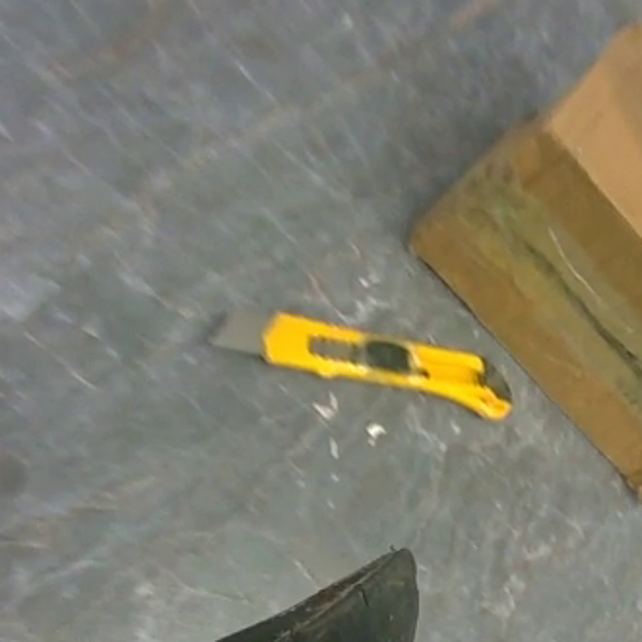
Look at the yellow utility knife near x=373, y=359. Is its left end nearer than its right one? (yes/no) yes
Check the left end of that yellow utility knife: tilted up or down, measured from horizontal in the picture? up
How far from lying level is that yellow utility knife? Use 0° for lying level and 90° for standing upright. 1 deg
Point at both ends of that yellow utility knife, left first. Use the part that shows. x=215, y=325 and x=515, y=390
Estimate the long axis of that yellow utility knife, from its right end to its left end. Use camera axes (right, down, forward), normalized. [-0.90, -0.20, -0.38]
